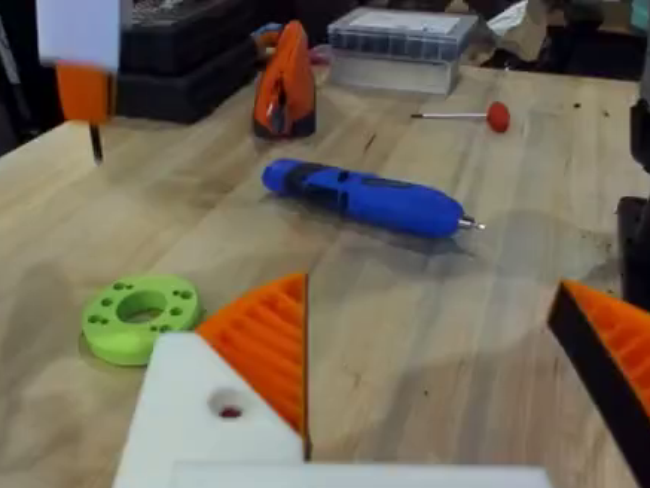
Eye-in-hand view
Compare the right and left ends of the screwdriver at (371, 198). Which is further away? left
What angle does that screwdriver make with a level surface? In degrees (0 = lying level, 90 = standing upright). 1°
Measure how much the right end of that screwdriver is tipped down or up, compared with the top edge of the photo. down by 15°
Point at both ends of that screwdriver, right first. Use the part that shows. (483, 228) and (264, 169)
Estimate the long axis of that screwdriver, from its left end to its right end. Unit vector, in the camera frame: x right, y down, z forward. [0.86, 0.28, -0.42]
